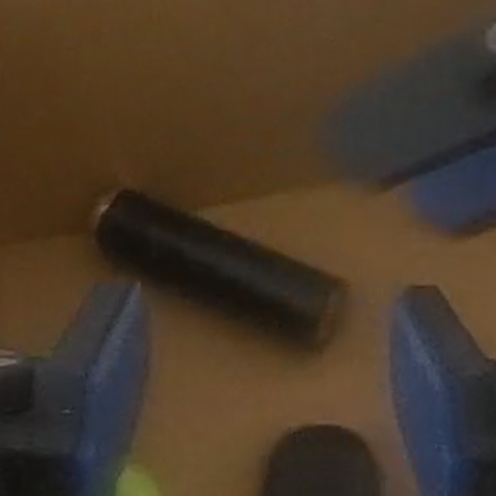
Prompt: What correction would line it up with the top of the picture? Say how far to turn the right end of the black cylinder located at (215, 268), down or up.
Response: turn it 23 degrees up

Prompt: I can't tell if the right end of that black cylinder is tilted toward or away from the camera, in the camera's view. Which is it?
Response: toward the camera

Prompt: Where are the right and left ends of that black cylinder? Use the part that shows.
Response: (337, 320) and (94, 215)

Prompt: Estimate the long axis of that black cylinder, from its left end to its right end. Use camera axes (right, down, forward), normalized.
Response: x=0.88, y=0.37, z=-0.31

